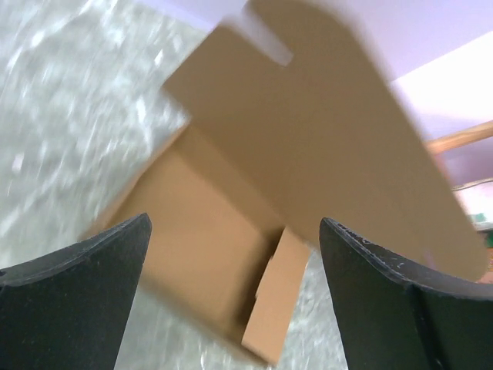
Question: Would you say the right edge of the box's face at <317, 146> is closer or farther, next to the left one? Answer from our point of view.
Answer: Closer

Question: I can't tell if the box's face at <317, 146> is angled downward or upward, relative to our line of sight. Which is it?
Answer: Down

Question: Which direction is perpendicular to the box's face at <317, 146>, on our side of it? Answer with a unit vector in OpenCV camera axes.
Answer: [-0.46, 0.74, -0.49]

